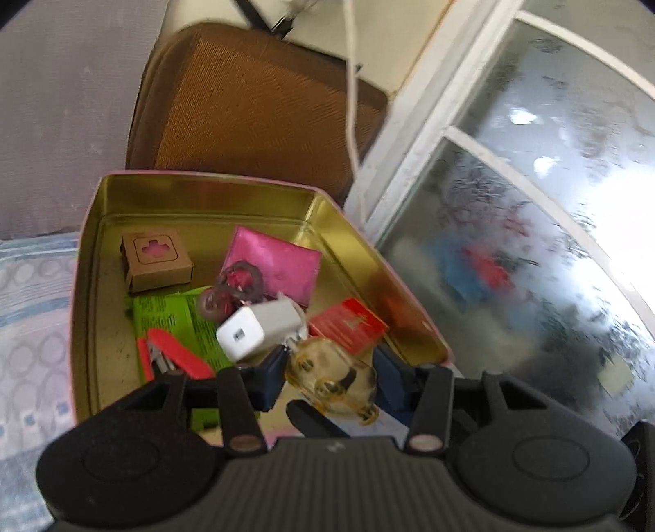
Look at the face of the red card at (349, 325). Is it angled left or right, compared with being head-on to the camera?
Right.
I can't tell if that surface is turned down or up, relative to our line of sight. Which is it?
Up.
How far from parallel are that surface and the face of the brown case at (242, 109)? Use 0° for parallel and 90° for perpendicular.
90°.
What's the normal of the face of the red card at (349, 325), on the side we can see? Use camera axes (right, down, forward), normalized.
[0.39, -0.73, -0.57]
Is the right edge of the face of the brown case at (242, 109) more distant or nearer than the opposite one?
More distant.
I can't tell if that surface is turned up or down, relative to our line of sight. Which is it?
Down.
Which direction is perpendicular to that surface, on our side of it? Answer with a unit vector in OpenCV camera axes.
[0.52, 0.68, -0.52]
